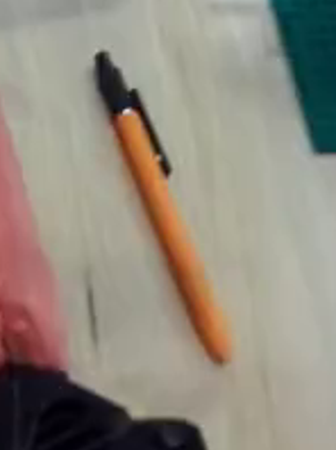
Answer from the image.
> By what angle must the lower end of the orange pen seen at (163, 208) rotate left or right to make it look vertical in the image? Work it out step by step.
Ends: lower (222, 363); upper (102, 51)
Result: turn it 21 degrees left
